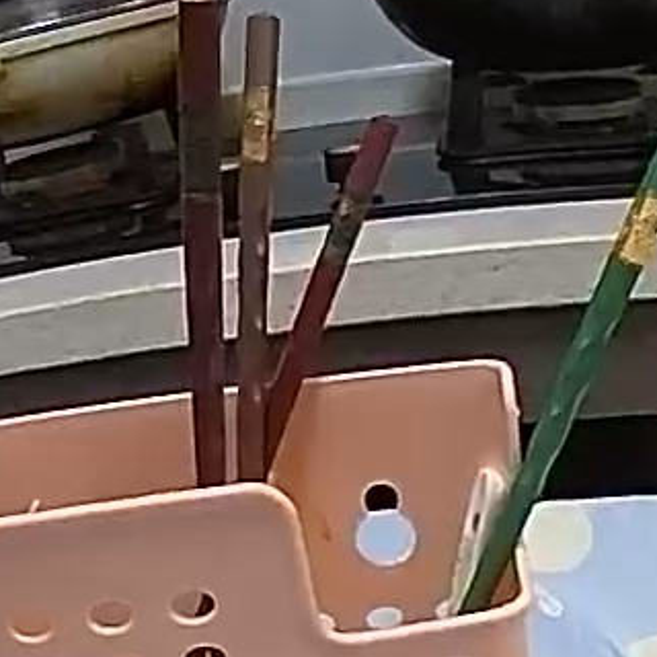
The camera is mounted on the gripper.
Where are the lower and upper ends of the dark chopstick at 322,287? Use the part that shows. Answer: 260,462 and 387,115
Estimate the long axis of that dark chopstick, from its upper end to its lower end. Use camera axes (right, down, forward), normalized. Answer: x=-0.33, y=0.94, z=0.06
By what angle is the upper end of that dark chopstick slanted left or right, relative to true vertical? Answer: 28° right
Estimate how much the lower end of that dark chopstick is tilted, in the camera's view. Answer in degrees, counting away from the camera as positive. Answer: 2
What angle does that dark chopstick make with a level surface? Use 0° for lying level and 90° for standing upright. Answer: 60°
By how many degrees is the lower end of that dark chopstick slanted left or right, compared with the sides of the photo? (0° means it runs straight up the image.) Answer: 20° left
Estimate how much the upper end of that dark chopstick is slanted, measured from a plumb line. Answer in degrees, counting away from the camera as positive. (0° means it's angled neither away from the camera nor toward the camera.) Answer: 14
